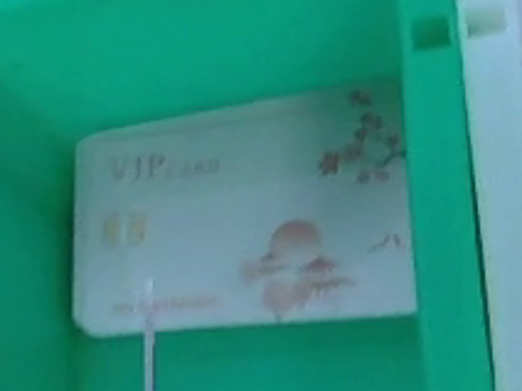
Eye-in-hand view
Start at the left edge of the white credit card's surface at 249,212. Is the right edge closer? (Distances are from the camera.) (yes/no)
yes

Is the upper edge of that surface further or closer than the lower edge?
further

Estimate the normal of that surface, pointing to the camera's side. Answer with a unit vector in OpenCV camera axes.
x=-0.27, y=-0.33, z=-0.91

